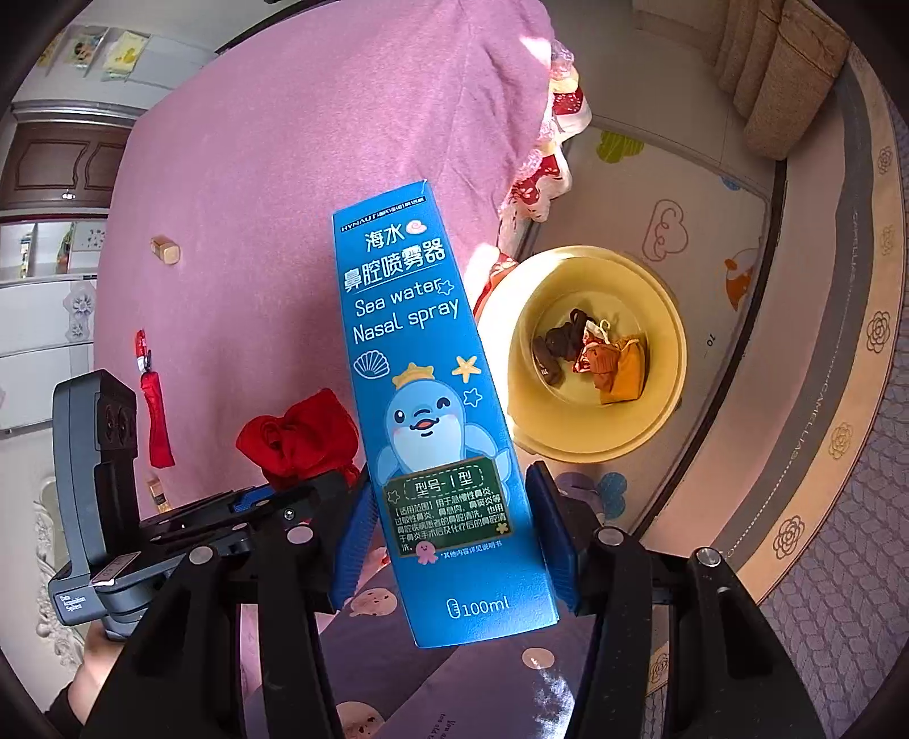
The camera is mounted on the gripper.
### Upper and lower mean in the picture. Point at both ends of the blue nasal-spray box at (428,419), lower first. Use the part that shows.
(490,644) and (375,190)

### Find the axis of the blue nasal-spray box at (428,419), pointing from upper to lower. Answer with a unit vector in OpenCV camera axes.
x=0.26, y=0.91, z=-0.32

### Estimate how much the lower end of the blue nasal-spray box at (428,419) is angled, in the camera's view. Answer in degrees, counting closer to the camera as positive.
19

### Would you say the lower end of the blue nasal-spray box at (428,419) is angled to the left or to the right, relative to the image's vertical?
Right

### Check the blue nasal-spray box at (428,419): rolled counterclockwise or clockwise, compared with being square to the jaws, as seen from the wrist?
CCW

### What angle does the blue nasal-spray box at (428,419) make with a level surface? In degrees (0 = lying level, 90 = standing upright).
16°

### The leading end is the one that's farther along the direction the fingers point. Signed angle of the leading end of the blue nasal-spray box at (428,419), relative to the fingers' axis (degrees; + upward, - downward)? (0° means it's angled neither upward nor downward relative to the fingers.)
58

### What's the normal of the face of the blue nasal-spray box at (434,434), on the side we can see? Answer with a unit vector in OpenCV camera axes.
x=-0.14, y=-0.29, z=-0.95

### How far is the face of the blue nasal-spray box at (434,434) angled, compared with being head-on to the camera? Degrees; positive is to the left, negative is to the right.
11

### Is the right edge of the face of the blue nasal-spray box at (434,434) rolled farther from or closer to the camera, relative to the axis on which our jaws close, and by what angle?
8° closer

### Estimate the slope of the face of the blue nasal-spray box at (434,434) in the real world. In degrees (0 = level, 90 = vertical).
30°

